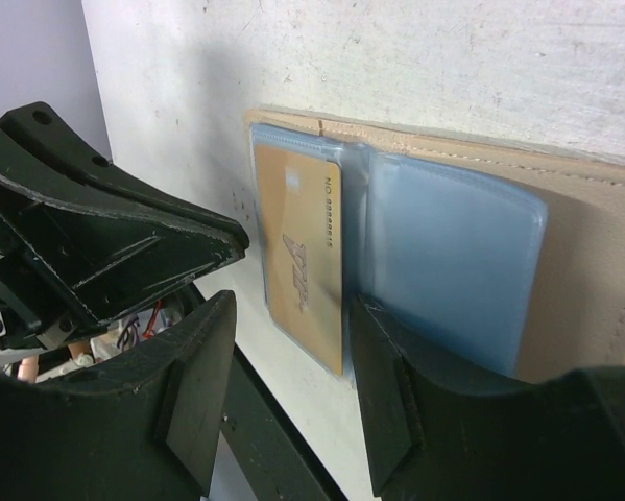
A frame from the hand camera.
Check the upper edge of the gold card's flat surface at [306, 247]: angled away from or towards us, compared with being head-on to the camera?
towards us
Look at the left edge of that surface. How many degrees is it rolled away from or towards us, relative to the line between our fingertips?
56° away from us
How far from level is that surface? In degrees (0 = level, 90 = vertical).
2°
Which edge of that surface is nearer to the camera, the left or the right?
the right edge
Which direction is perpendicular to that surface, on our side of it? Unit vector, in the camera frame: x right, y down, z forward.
[-0.82, 0.28, -0.51]
